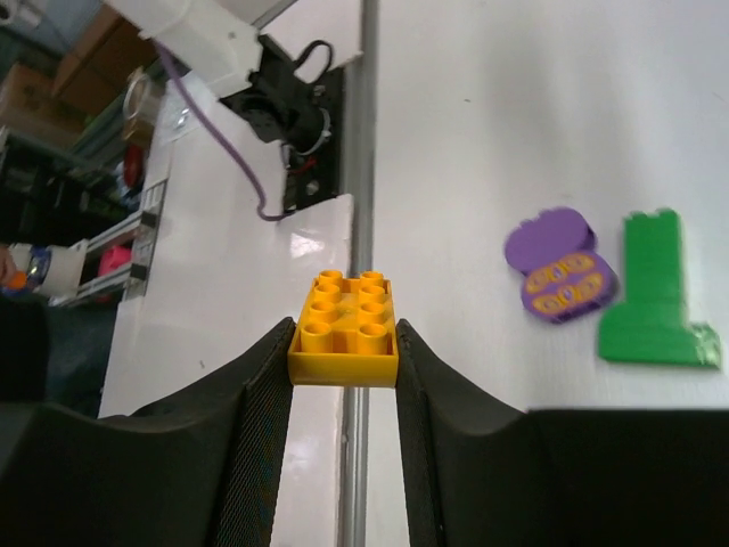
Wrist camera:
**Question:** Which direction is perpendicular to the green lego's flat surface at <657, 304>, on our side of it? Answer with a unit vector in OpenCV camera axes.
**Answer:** [-0.63, -0.27, -0.73]

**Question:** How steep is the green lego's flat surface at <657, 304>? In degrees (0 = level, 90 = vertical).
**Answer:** 1°.

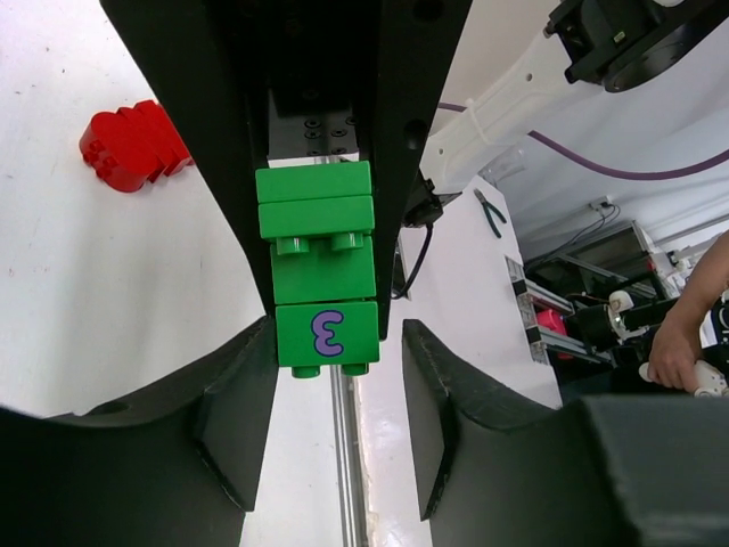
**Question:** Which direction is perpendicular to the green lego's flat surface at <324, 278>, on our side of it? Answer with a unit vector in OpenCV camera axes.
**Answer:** [0.03, 0.10, -0.99]

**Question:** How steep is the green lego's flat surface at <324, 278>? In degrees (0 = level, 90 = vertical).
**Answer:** 54°.

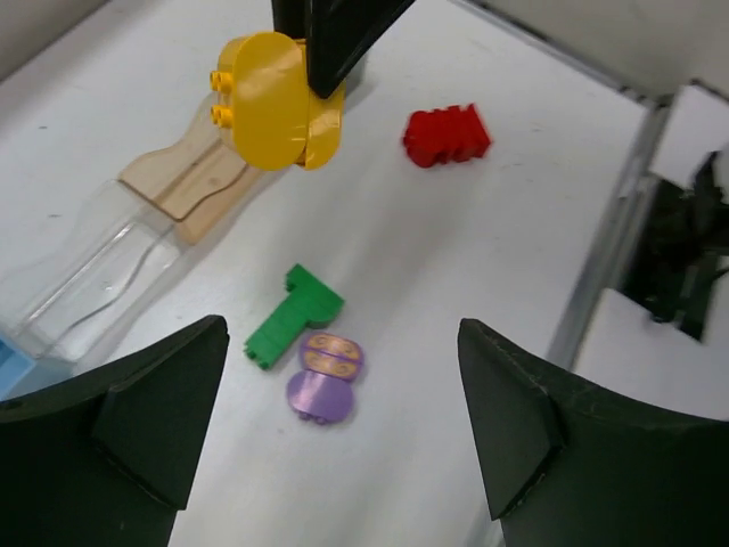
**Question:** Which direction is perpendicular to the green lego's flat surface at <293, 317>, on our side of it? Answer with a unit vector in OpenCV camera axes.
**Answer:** [0.16, -0.35, -0.92]

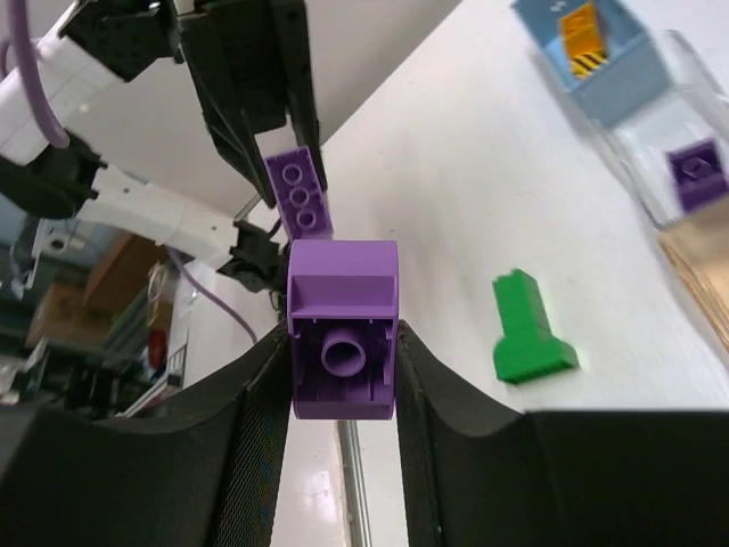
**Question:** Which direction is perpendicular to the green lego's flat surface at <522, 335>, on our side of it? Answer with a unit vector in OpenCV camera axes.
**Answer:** [-0.72, -0.34, -0.61]

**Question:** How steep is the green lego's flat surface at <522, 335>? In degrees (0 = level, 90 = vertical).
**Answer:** 0°.

